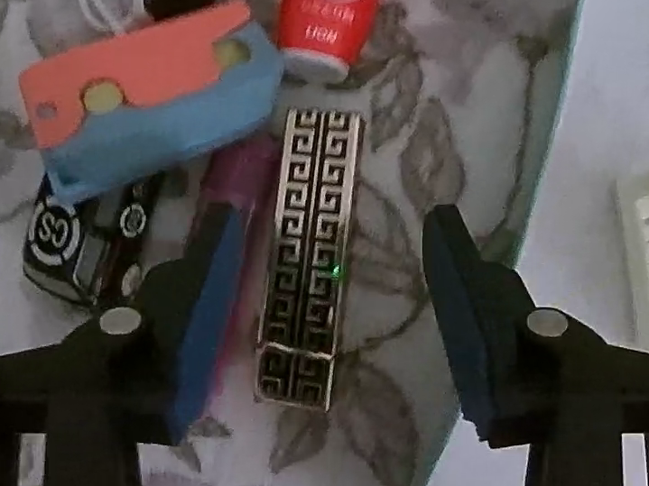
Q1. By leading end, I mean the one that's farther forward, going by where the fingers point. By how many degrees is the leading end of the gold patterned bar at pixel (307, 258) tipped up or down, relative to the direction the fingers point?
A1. Up by 57 degrees

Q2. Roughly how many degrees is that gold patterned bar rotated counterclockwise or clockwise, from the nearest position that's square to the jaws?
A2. Clockwise by 9 degrees

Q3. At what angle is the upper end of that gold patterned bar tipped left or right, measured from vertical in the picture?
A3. Right by 8 degrees

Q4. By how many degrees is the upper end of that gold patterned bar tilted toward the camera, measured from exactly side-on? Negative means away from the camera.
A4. 2

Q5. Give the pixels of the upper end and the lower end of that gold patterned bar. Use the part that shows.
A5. (328, 109) and (287, 406)

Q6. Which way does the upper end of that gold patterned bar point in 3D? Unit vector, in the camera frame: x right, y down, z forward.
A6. [0.13, -0.99, 0.01]

